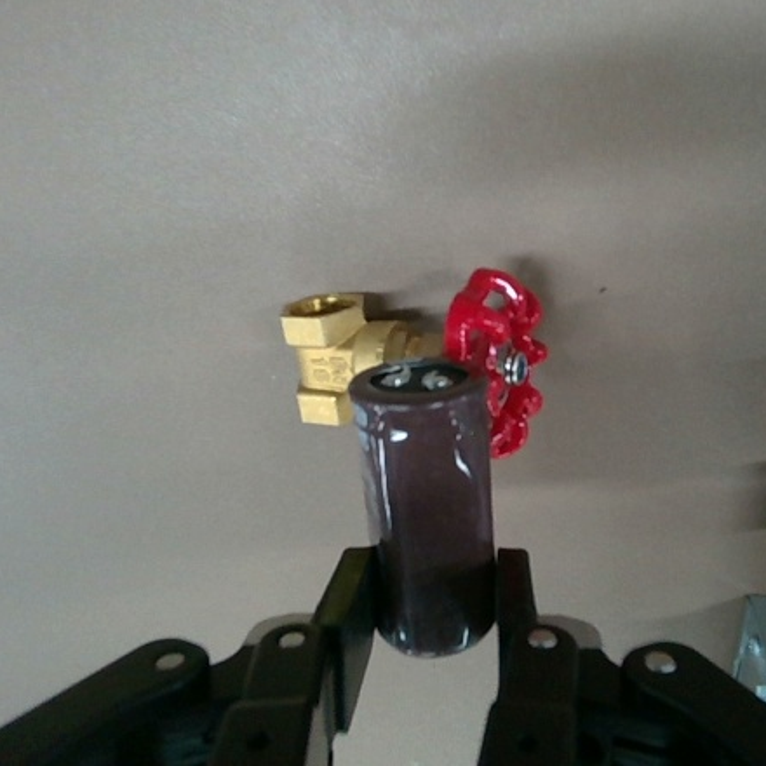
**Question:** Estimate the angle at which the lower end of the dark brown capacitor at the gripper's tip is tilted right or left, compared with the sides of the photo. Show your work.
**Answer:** Ends: lower (x=446, y=655); upper (x=412, y=358)
Result: 7 degrees right

